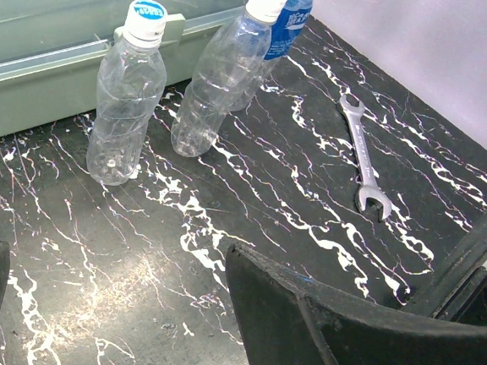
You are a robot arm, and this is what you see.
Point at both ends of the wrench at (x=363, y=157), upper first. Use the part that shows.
(x=349, y=93) and (x=376, y=221)
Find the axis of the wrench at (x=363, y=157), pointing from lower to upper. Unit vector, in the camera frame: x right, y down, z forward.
(0.00, -0.81, 0.59)
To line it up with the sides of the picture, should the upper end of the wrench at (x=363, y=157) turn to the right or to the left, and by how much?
turn it 12 degrees to the right
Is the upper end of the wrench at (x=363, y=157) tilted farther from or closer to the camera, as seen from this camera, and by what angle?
39 degrees farther from the camera
